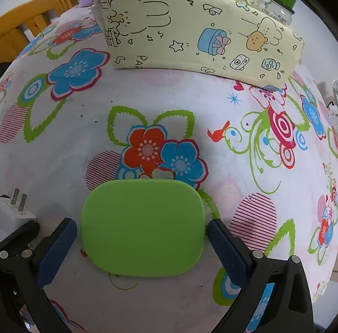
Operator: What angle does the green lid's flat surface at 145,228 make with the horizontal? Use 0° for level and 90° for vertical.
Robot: 1 degree
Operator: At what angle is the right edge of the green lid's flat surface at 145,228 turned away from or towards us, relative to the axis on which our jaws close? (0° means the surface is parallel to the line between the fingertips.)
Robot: towards by 3 degrees
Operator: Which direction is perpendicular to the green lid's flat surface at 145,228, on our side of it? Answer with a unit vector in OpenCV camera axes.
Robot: [0.12, -0.23, -0.97]
